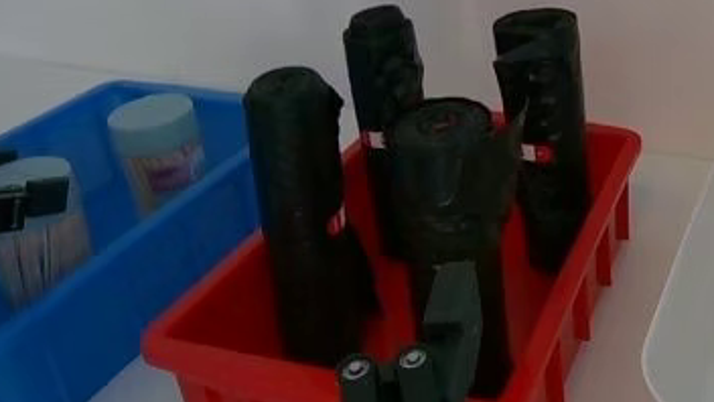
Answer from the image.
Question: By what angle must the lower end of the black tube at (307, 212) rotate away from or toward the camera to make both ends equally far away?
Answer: turn it toward the camera by 33°

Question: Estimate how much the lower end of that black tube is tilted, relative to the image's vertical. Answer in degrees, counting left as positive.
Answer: -10

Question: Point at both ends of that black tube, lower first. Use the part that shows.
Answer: (334, 364) and (283, 68)

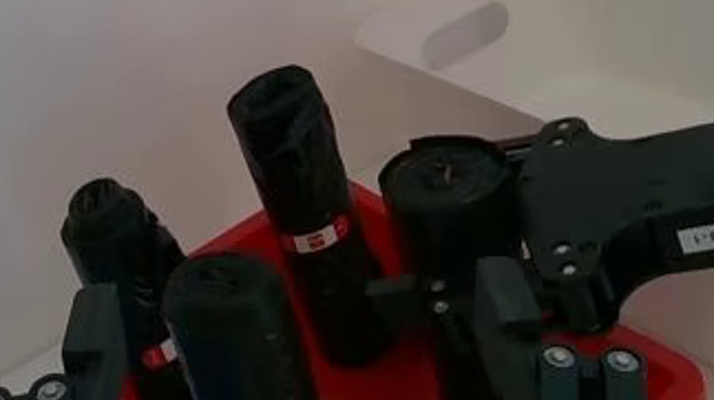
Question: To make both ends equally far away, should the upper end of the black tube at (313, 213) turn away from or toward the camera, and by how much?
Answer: turn it away from the camera by 34°

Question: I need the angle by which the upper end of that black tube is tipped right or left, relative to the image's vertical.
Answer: left by 20°

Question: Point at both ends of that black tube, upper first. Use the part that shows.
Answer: (263, 73) and (366, 363)

